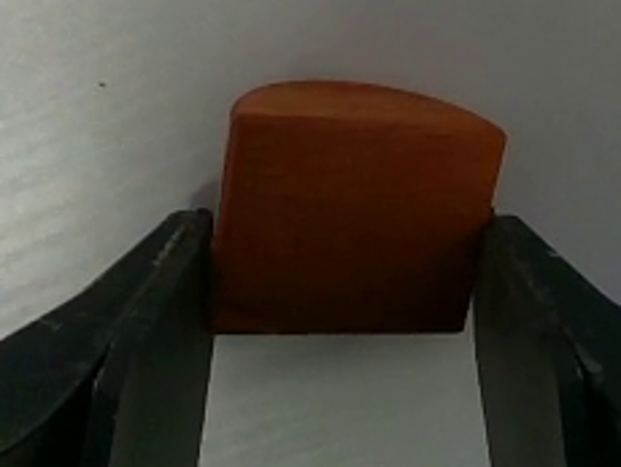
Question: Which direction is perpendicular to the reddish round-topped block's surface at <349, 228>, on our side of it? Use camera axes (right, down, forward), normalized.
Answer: (0.14, 0.45, -0.88)

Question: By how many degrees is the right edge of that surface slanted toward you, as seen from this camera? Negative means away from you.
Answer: -11

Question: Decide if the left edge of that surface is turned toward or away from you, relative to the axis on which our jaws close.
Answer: Toward.

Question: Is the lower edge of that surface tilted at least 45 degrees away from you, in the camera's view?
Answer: Nope.

